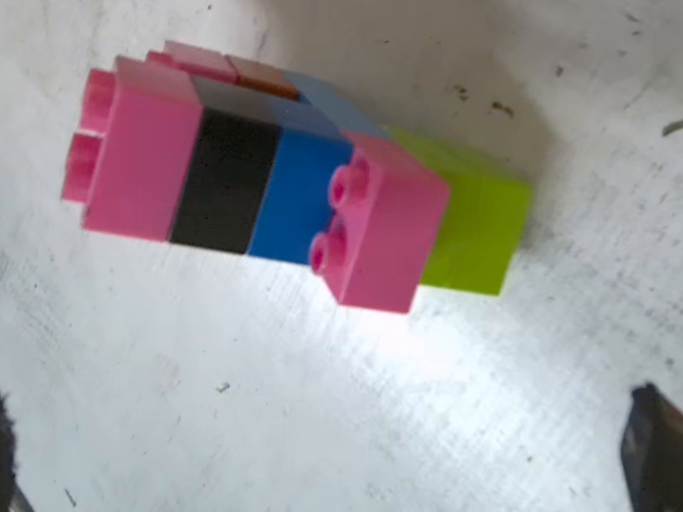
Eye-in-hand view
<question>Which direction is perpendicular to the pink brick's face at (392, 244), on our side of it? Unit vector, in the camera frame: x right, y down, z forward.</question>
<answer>(0.31, 0.49, -0.81)</answer>
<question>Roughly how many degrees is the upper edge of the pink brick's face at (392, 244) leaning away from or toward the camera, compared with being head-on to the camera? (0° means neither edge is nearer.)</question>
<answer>31° toward.</answer>
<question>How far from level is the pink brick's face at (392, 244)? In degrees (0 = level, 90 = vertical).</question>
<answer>49°.</answer>
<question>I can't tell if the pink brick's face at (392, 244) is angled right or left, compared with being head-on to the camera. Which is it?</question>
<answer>Right.</answer>
